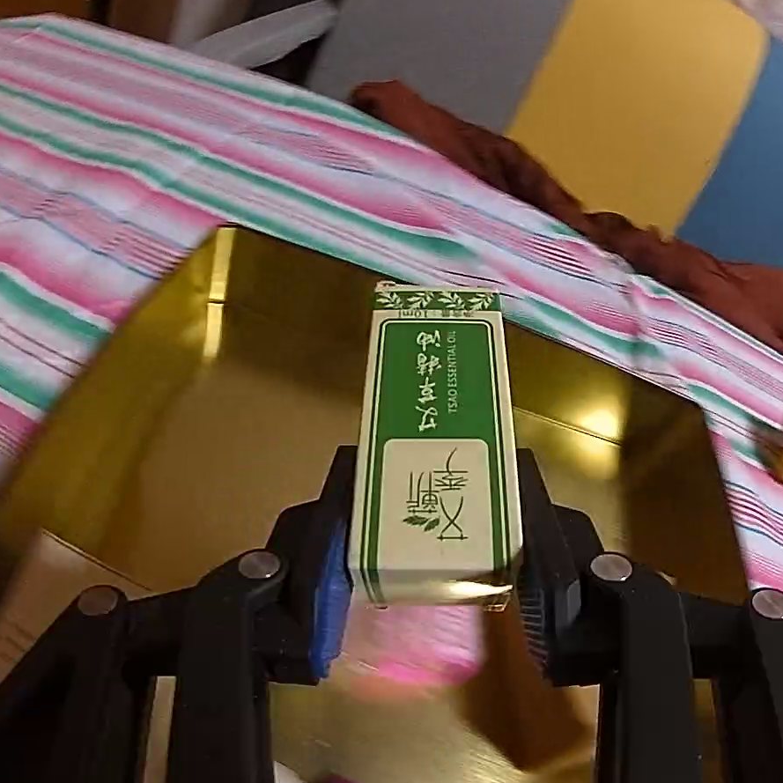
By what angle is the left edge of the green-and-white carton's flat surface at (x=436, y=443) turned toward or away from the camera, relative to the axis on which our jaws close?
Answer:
2° away
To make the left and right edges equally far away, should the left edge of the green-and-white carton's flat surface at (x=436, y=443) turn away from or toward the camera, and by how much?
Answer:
Turn it 1° toward the camera
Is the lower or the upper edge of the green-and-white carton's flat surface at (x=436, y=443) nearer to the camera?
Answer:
Lower
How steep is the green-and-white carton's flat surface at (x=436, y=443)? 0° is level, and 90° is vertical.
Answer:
22°
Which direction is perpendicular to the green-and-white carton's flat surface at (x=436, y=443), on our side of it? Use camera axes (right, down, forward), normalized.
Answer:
x=-0.08, y=-0.57, z=-0.82
